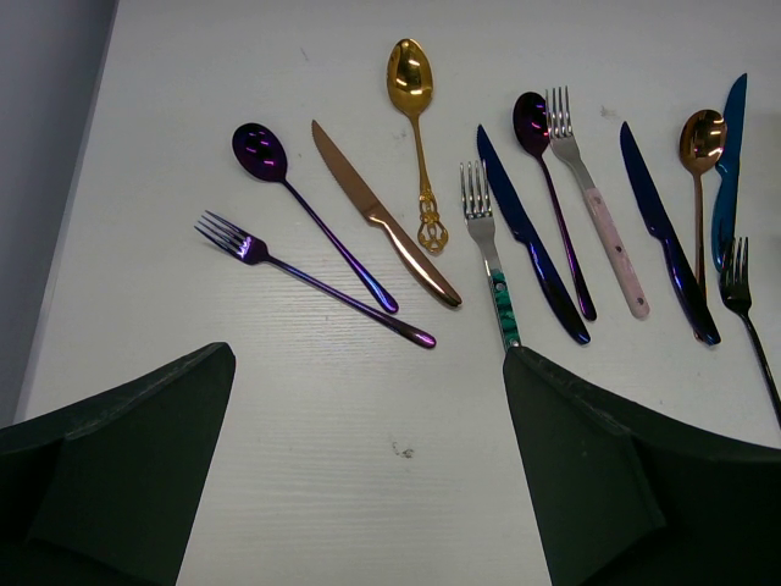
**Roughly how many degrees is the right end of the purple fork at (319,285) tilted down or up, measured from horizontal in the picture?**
down by 27 degrees

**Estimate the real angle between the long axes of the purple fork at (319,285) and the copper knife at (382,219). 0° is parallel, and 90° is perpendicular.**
26 degrees

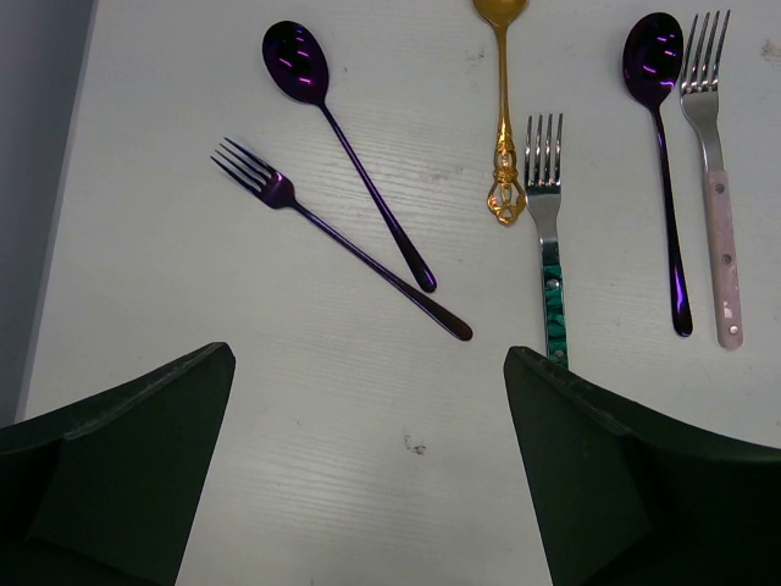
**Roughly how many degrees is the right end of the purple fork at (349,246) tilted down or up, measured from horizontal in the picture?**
down by 37 degrees

